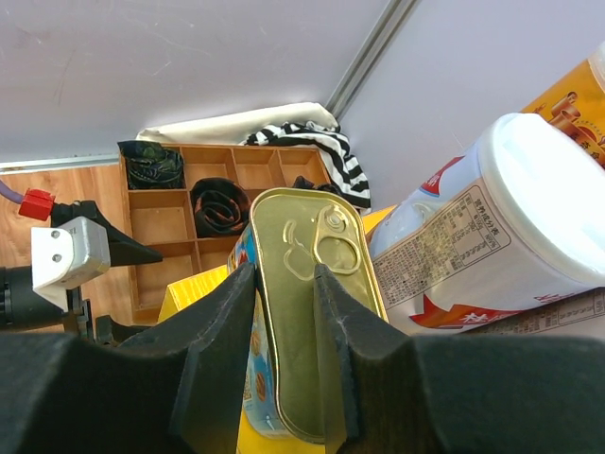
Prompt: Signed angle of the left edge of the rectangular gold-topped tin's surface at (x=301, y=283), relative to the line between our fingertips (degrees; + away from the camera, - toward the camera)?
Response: -22

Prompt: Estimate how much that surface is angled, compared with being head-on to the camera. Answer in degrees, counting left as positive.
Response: -24

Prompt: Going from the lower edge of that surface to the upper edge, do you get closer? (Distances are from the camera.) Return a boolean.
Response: False

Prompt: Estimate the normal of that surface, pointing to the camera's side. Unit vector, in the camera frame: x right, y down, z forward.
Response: x=0.38, y=-0.47, z=-0.80

